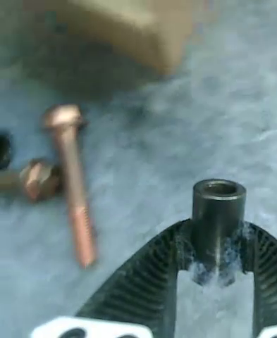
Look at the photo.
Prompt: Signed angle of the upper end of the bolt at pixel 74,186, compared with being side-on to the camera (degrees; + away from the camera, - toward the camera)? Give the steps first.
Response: Ends: upper 60,105; lower 88,266
Axis, lower to upper (right, down, forward): [-0.15, -0.99, -0.03]
Result: -3

